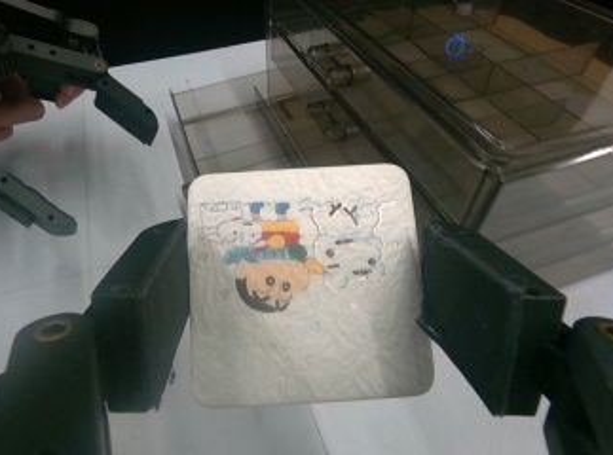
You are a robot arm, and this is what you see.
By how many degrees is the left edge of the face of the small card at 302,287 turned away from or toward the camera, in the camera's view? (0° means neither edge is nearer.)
Toward by 4°.
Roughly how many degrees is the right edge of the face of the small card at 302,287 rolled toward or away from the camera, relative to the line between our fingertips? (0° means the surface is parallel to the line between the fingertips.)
Toward by 1°.
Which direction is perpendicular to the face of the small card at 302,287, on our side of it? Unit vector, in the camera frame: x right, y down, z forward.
[0.08, -0.18, -0.98]
